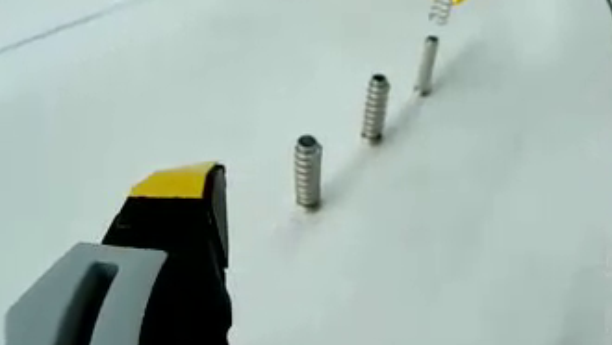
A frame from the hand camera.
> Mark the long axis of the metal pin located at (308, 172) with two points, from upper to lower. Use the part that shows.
(309, 136) and (307, 208)
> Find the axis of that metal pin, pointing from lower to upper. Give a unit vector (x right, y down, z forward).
x=0.03, y=-0.66, z=-0.75
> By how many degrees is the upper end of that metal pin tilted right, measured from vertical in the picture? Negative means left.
1
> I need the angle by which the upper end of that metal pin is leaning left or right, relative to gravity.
1° right
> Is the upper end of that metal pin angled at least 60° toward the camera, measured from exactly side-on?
No
